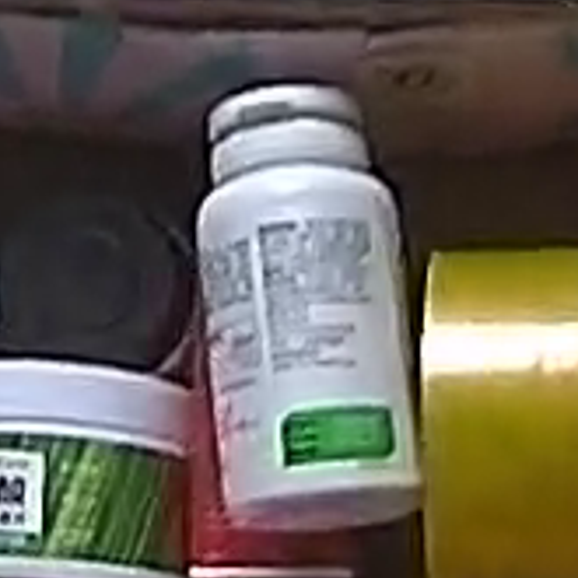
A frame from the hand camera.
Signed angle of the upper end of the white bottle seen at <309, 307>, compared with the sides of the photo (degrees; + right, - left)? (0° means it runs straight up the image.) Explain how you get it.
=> Ends: upper <283, 84>; lower <337, 529>
Result: -7
